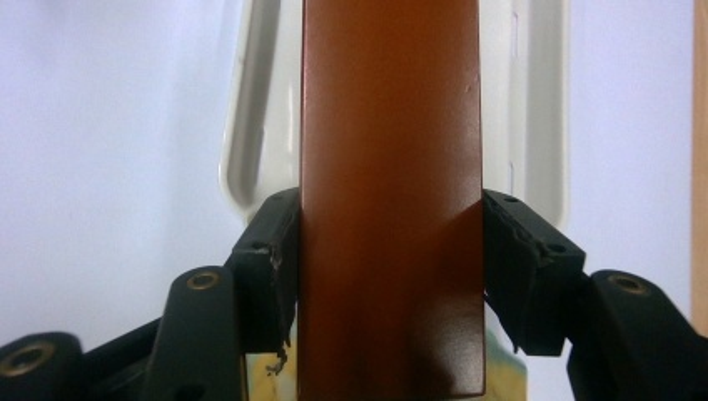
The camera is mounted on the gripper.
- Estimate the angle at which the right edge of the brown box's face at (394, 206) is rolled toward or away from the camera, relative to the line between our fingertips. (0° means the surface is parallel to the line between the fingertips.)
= 2 degrees away
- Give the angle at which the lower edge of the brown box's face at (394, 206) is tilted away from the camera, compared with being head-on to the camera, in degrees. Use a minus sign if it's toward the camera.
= -3
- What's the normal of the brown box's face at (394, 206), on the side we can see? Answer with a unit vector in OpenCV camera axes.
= (0.04, -0.06, -1.00)
